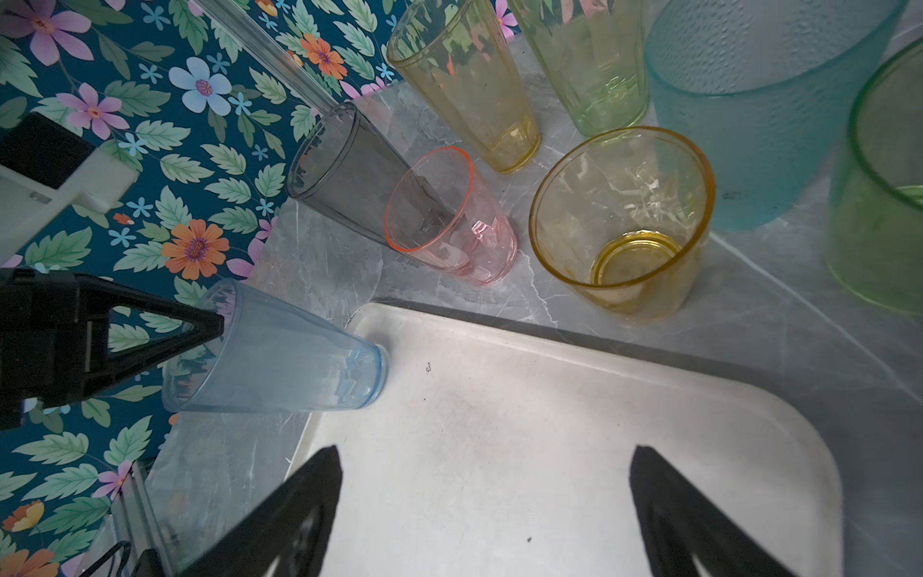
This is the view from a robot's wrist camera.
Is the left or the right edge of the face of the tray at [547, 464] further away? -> left
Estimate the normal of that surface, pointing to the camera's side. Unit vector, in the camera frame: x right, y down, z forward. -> (-0.58, -0.37, -0.73)
